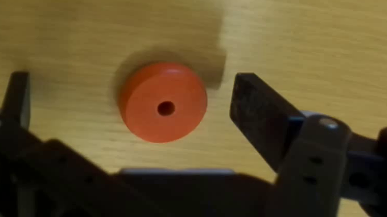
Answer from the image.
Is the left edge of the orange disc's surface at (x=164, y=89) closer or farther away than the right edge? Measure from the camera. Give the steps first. Normal (right, down, forward): x=0.35, y=0.51, z=-0.79
Result: closer
